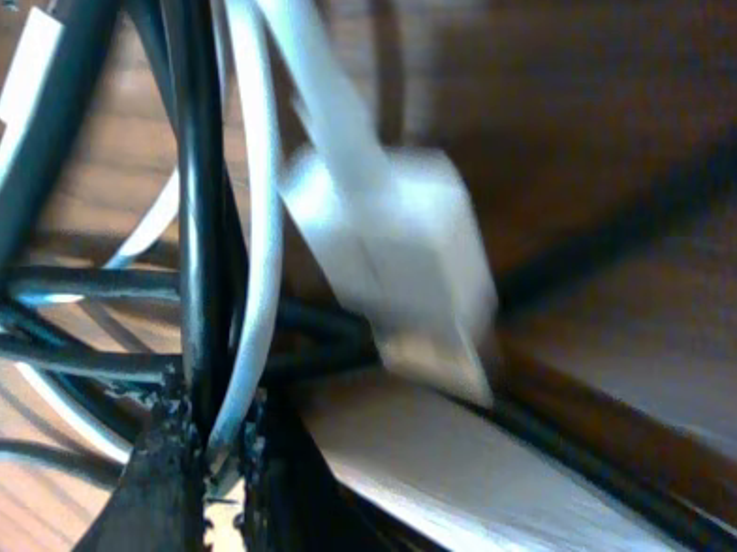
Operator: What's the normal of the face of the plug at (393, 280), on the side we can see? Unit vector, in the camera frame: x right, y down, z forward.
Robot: x=-0.47, y=0.56, z=-0.68
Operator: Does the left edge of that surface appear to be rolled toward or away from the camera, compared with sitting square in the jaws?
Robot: away from the camera
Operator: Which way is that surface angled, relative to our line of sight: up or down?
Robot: down
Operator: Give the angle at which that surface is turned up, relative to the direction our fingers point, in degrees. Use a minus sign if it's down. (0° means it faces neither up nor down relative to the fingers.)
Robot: -16
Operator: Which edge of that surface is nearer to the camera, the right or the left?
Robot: the right edge
